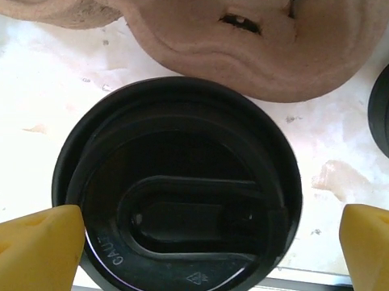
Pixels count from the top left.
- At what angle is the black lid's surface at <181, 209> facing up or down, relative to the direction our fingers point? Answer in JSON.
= {"direction": "up", "degrees": 16}
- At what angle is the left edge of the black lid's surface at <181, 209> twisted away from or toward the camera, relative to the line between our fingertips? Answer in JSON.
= {"direction": "away", "degrees": 1}
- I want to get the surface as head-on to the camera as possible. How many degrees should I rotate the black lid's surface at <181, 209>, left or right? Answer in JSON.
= {"turn": "right", "degrees": 6}
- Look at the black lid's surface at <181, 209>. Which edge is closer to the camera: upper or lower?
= the upper edge
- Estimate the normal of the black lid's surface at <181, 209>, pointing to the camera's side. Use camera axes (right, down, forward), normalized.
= x=-0.07, y=0.31, z=-0.95
